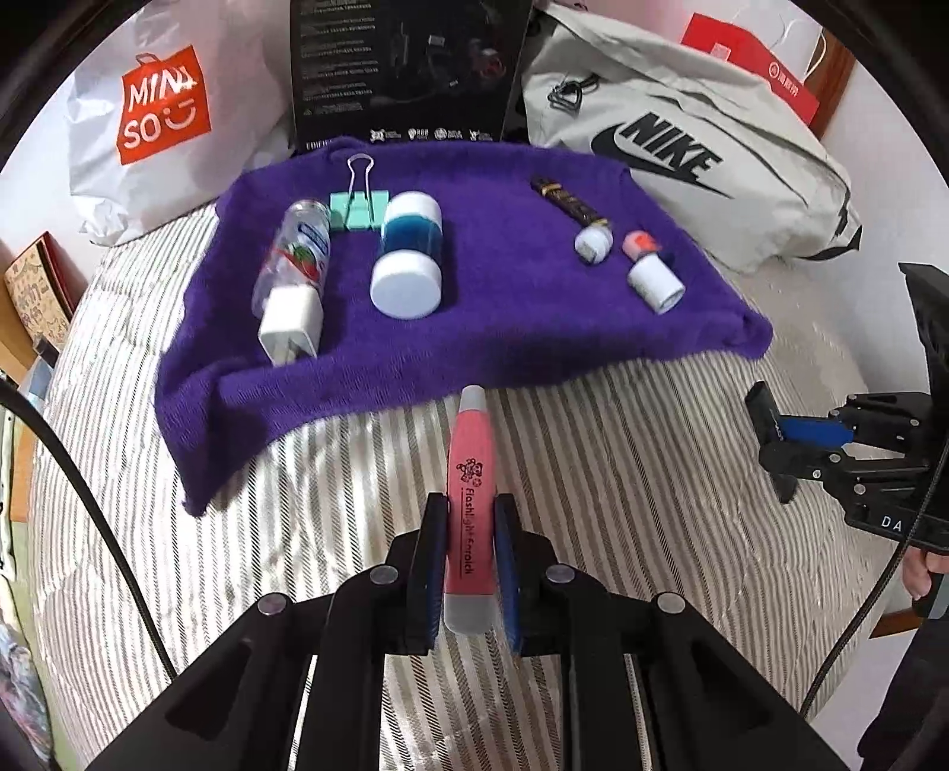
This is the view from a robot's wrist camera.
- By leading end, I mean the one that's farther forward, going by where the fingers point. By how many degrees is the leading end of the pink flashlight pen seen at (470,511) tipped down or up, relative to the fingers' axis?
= 51° up
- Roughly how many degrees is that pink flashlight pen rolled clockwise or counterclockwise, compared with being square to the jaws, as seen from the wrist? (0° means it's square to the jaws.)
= 0°
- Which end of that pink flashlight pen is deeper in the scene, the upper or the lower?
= upper
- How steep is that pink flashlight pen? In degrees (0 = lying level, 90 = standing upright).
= 3°
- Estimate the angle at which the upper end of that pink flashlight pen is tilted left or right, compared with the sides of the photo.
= 0°
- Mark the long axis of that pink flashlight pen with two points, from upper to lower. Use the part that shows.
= (470,385) and (469,635)
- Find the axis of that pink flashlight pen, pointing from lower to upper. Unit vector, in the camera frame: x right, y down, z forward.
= [0.00, -0.89, 0.46]
